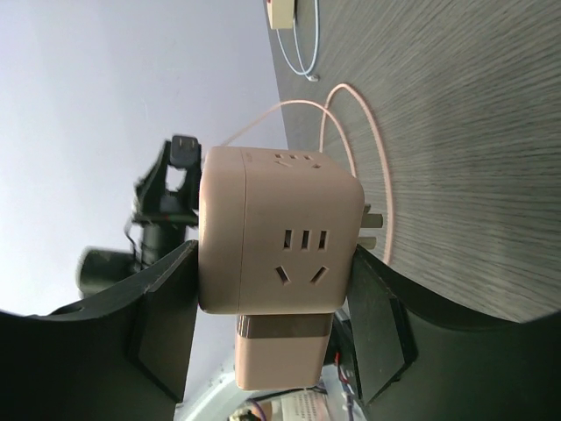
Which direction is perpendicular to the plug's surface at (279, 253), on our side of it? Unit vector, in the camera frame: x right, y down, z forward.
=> [0.15, 0.34, -0.93]
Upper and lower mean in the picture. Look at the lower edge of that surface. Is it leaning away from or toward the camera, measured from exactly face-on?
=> away
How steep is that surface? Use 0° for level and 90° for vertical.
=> 89°
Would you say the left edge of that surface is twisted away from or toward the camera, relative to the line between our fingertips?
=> toward
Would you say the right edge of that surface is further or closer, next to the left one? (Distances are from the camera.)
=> further
